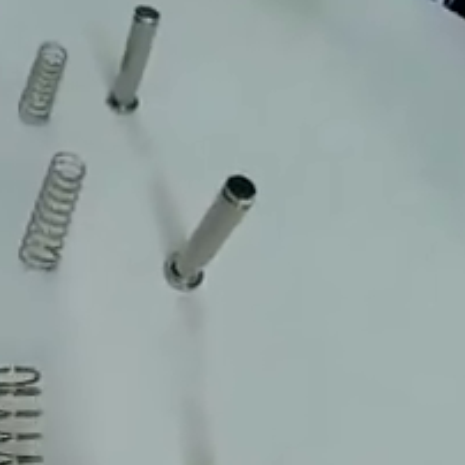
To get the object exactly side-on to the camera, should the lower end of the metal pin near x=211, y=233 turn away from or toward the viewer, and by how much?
Turn it 50° toward the viewer.

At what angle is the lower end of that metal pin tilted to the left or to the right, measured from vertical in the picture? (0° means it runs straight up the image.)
36° left.

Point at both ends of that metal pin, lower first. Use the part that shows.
x=172, y=285 and x=248, y=180

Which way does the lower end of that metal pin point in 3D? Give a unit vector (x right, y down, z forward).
[-0.43, 0.52, 0.74]

